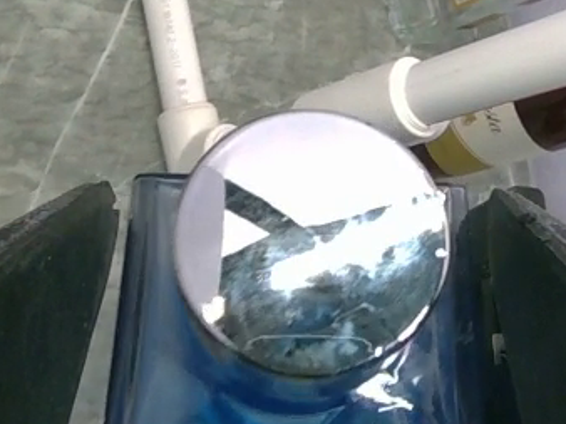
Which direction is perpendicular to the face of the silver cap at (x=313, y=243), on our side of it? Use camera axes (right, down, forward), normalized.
x=0.09, y=-0.06, z=-0.99
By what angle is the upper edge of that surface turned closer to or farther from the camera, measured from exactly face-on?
1° farther
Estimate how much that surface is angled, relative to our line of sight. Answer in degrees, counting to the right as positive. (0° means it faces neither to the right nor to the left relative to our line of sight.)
7
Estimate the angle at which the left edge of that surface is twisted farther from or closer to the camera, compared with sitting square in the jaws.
9° closer
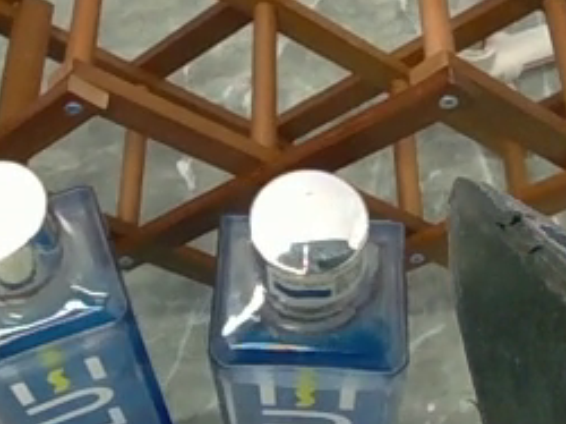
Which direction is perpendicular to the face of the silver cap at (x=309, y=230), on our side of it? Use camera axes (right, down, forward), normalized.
x=-0.12, y=-0.38, z=-0.92
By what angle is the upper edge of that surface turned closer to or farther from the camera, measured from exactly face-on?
21° farther
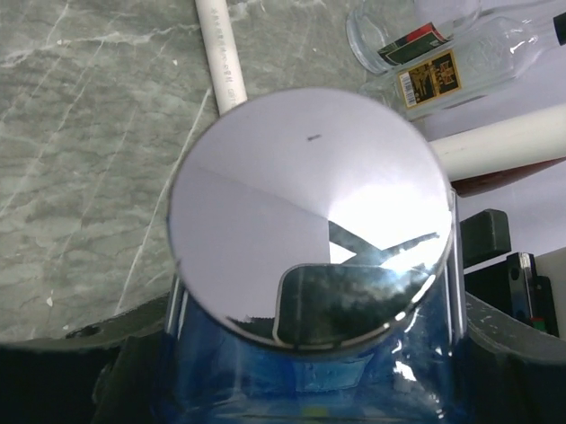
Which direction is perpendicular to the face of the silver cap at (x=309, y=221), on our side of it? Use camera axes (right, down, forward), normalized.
x=-0.13, y=-0.25, z=-0.96
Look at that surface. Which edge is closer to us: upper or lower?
lower
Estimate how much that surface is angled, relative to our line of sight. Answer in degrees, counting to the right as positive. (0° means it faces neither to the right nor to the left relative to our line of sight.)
-4
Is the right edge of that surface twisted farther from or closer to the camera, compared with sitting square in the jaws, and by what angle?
1° farther
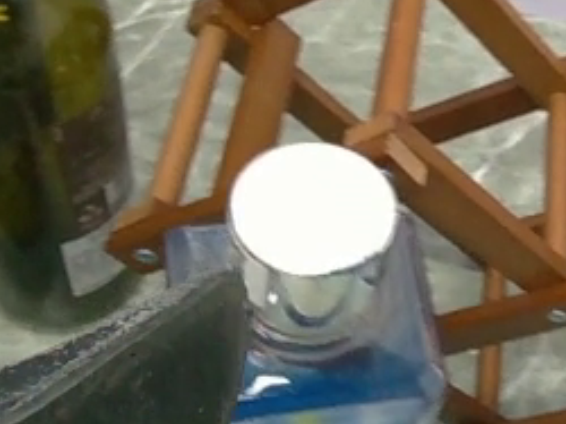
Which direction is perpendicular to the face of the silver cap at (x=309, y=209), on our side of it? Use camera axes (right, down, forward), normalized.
x=-0.03, y=-0.52, z=-0.85
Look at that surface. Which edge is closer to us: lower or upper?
lower
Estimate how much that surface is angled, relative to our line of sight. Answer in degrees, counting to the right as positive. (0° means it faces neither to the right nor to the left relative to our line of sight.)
-1
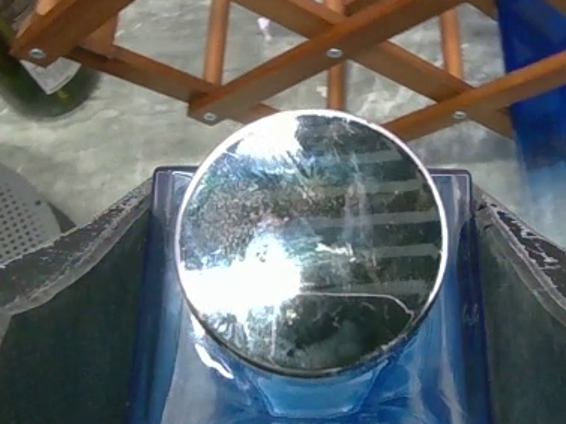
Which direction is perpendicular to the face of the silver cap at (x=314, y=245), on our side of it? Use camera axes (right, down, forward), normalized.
x=-0.08, y=-0.29, z=-0.95
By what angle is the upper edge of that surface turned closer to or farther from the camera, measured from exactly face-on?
14° farther
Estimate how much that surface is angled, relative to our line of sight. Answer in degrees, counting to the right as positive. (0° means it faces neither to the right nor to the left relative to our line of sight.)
-2
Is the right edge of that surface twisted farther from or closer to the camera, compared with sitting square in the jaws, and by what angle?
1° farther
